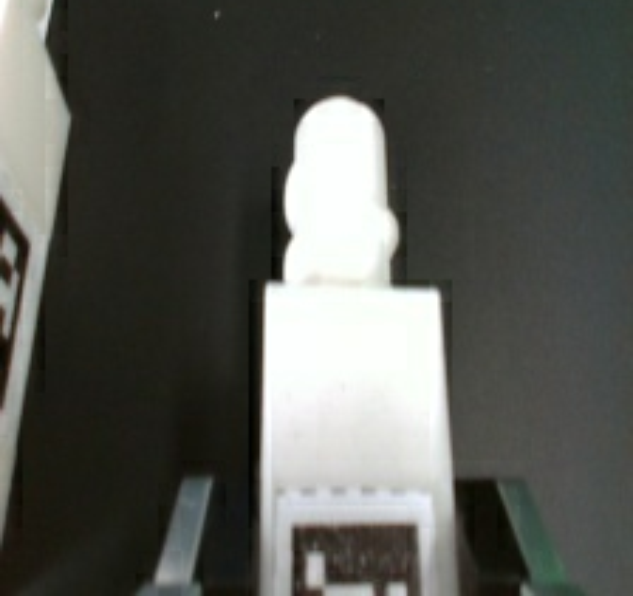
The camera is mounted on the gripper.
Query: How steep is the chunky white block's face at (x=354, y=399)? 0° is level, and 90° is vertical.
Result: 6°
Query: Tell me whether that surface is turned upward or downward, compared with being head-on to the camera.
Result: upward
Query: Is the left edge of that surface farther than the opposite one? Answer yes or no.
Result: no
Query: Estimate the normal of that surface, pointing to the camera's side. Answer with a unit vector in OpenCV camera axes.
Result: x=0.07, y=-0.27, z=-0.96
